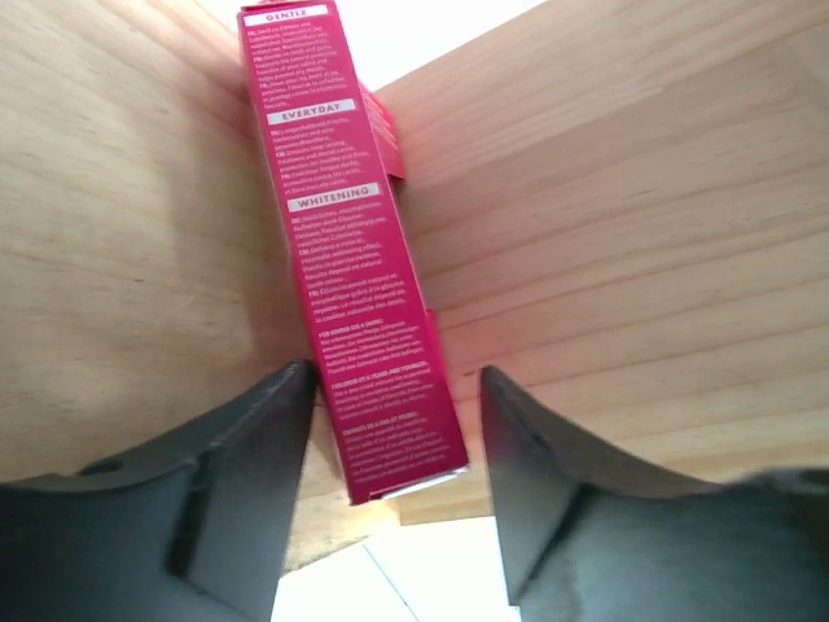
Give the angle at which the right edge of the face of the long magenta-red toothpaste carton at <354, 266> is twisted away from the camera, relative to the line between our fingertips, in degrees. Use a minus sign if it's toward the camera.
5
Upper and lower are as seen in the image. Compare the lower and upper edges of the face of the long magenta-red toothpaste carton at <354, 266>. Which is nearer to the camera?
lower
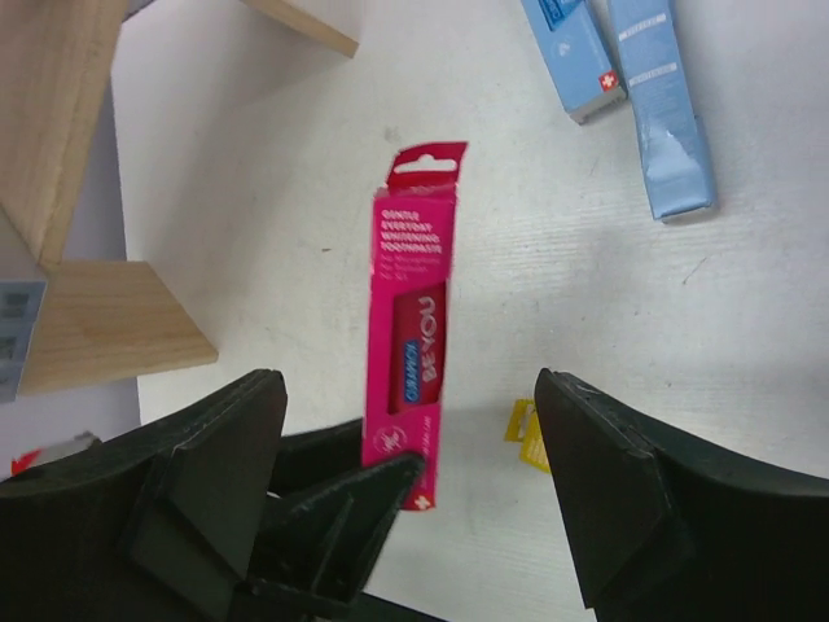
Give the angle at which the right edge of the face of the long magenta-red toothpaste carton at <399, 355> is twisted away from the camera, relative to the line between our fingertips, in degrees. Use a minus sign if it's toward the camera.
7
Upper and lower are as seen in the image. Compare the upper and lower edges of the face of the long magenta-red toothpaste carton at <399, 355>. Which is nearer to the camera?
upper
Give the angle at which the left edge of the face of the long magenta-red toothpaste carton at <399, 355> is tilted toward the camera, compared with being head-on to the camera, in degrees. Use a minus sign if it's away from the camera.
6
